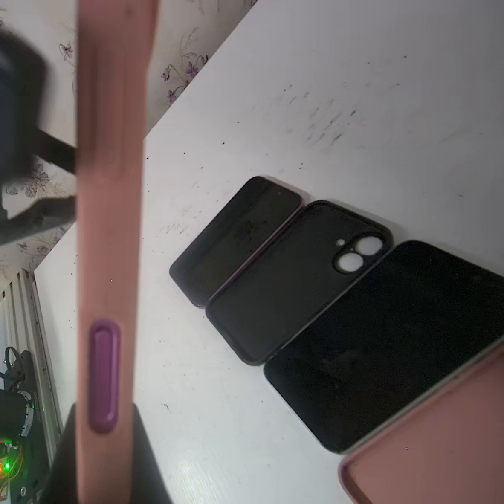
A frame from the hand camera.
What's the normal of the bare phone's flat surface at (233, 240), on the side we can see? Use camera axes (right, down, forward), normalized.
[-0.35, -0.43, -0.83]
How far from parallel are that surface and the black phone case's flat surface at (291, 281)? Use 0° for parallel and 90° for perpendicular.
1°
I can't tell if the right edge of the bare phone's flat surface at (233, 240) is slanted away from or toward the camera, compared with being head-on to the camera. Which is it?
toward the camera
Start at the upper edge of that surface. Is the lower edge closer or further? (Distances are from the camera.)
closer
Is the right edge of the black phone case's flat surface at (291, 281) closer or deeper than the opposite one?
closer
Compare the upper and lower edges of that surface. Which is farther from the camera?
the upper edge
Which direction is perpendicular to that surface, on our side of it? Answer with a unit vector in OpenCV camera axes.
[-0.34, -0.44, -0.83]
